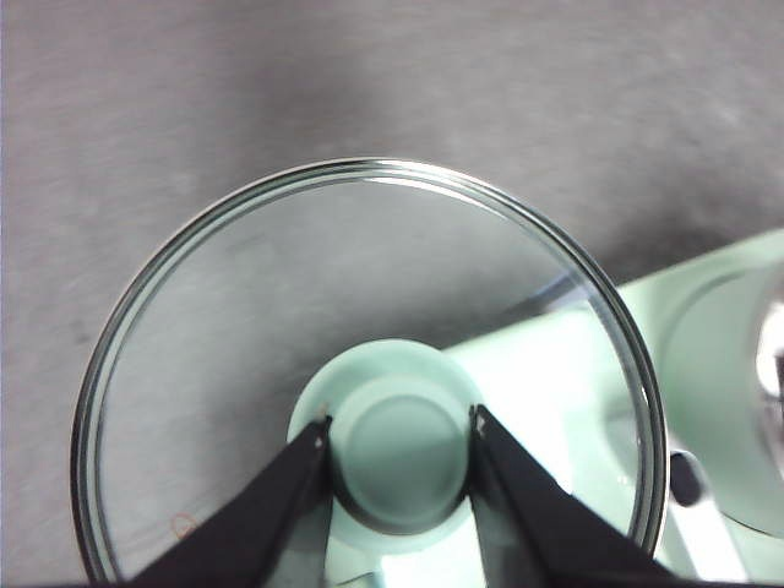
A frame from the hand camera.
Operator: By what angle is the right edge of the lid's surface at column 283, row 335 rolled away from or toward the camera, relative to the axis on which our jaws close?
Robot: 4 degrees away from the camera
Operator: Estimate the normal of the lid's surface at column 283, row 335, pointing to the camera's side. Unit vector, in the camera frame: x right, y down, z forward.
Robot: x=0.06, y=-0.20, z=-0.98
